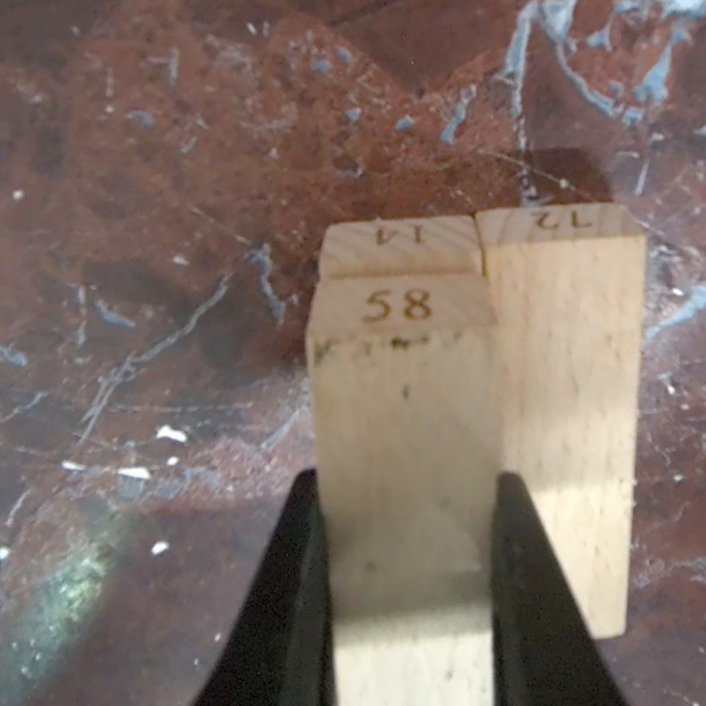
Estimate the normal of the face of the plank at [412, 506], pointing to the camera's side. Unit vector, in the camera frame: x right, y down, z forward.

[-0.06, 0.55, -0.83]

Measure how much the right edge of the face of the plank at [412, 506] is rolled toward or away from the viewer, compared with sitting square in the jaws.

2 degrees away from the viewer

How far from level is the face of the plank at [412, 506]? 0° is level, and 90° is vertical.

2 degrees

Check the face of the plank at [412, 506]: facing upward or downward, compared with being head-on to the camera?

downward

